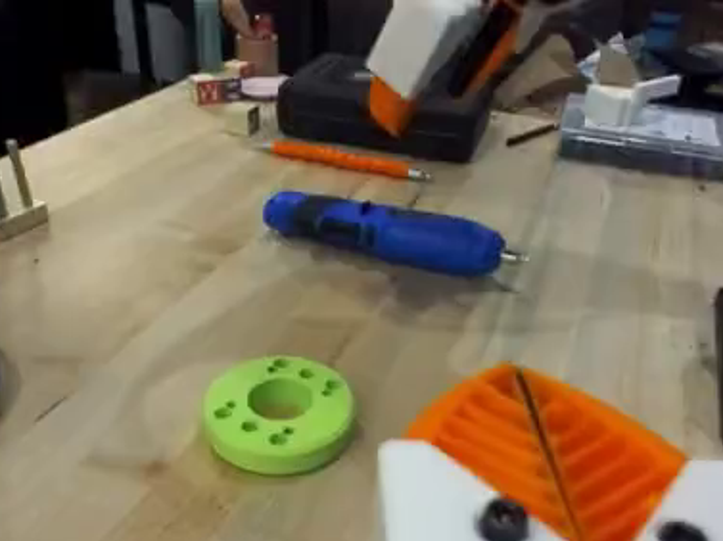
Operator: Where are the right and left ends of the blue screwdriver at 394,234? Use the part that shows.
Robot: 525,261 and 264,207
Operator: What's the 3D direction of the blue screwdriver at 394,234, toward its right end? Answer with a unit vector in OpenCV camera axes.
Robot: x=0.92, y=0.21, z=-0.34
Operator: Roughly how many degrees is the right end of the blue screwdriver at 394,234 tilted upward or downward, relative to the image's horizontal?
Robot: 12 degrees downward.
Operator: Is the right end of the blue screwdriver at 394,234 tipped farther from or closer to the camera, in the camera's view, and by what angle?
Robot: 19 degrees closer to the camera.
